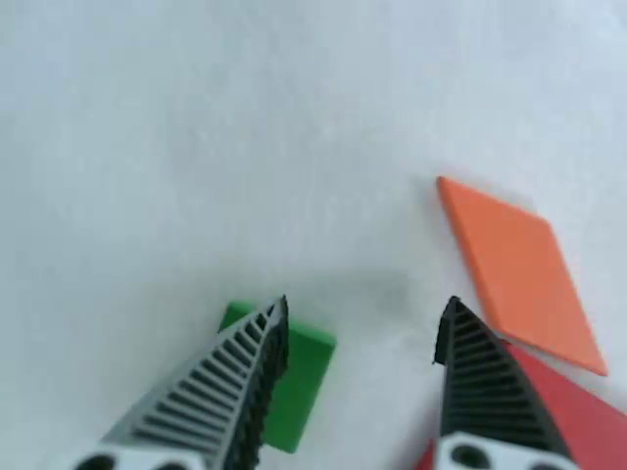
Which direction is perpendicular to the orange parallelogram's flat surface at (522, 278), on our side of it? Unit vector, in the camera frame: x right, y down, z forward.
[-0.05, -0.05, -1.00]

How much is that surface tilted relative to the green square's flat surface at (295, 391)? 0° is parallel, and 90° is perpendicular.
2°

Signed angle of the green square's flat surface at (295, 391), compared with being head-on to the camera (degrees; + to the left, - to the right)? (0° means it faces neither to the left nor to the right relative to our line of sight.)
3

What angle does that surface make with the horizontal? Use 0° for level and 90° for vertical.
2°

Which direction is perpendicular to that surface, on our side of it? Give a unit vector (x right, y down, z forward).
[-0.02, -0.04, -1.00]

